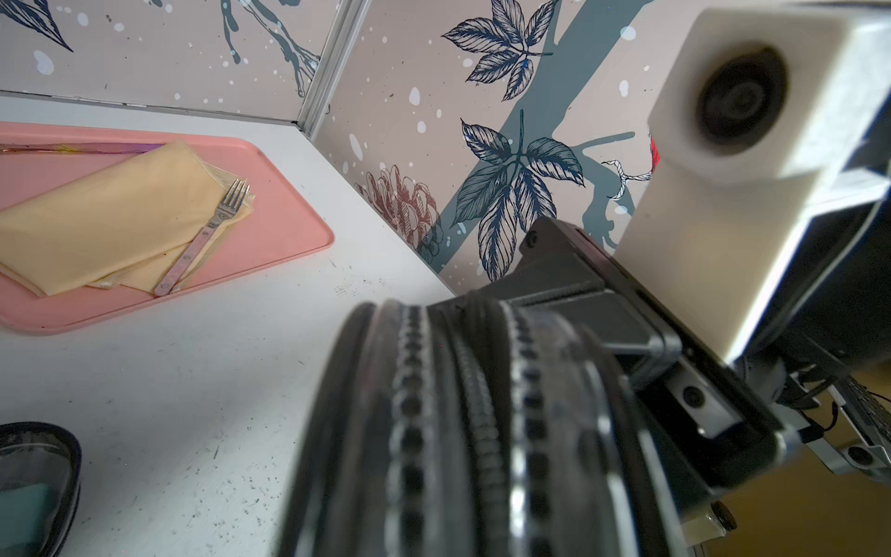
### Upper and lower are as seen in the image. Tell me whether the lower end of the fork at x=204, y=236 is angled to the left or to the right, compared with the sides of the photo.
to the left

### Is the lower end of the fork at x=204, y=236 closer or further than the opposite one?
closer

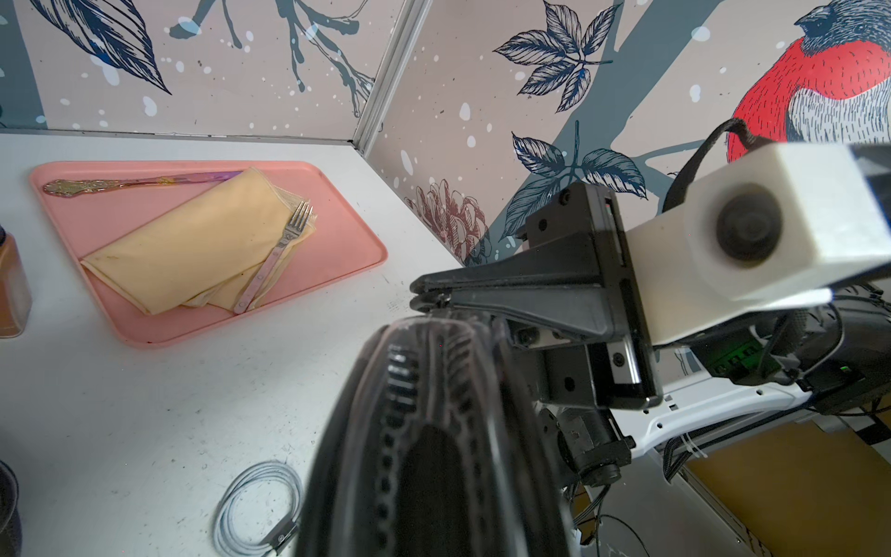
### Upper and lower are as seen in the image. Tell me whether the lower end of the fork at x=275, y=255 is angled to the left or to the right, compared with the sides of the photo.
to the left

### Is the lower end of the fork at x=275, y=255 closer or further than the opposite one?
closer

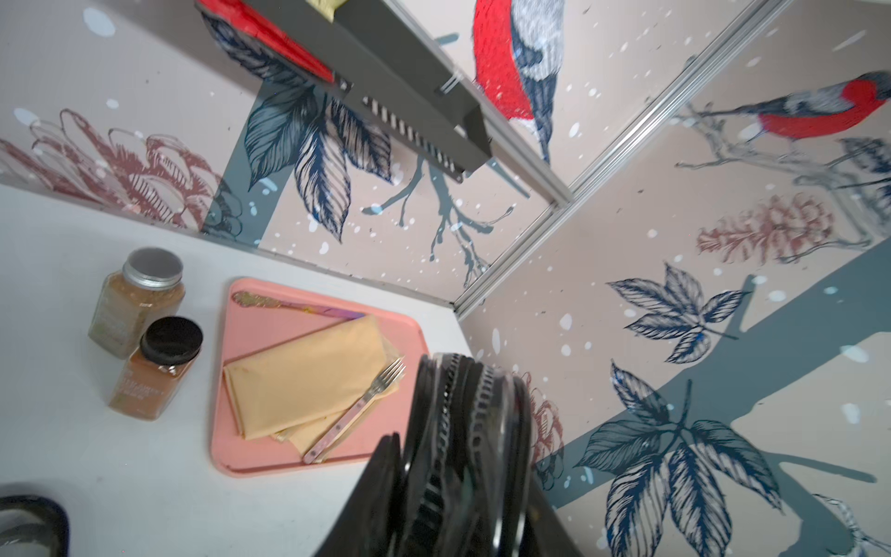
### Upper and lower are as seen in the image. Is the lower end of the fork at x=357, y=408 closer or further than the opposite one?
closer

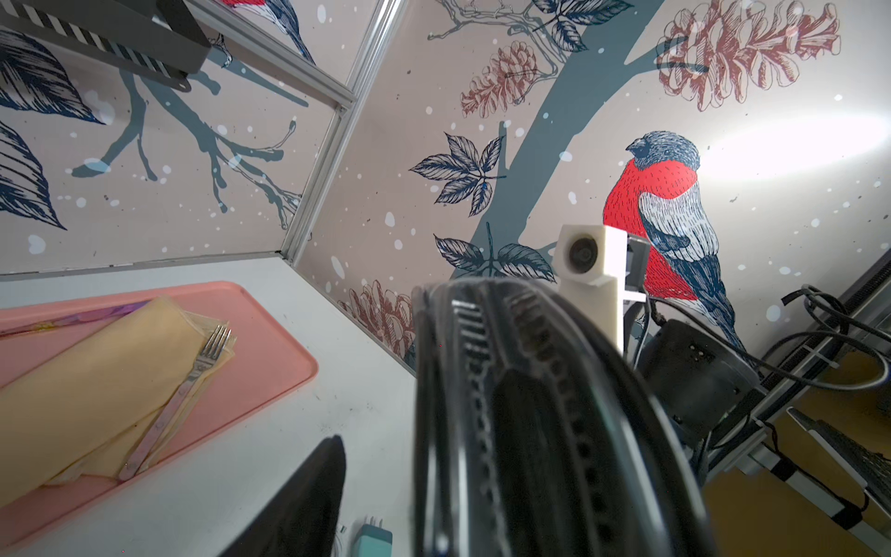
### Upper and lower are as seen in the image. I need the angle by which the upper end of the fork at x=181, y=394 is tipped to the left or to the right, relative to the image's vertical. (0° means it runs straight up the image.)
35 deg to the right

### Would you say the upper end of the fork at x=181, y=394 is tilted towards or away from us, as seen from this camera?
away from us

